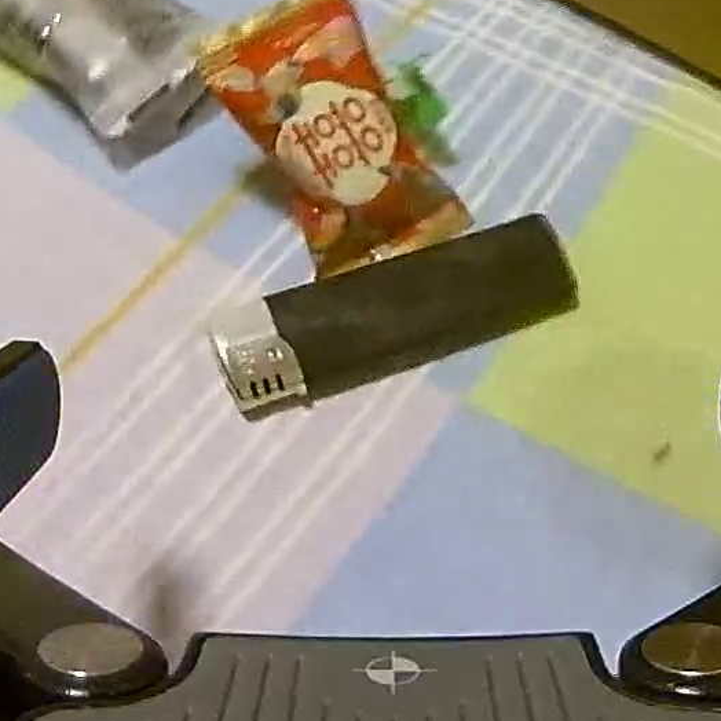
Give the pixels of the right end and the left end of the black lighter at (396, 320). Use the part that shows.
(569, 257) and (222, 379)
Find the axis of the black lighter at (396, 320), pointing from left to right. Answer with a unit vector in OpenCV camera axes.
[0.92, -0.33, 0.19]
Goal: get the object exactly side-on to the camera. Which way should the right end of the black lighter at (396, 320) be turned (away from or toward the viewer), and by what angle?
Turn it toward the viewer by 14 deg
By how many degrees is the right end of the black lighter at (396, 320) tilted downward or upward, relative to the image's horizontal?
Up by 19 deg
